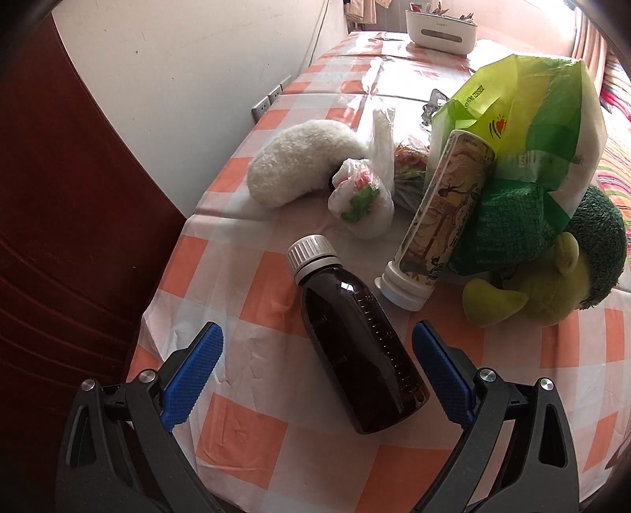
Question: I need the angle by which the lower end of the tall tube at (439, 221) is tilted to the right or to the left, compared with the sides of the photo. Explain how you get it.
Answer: Ends: lower (396, 305); upper (473, 134)
Result: to the left by 24°

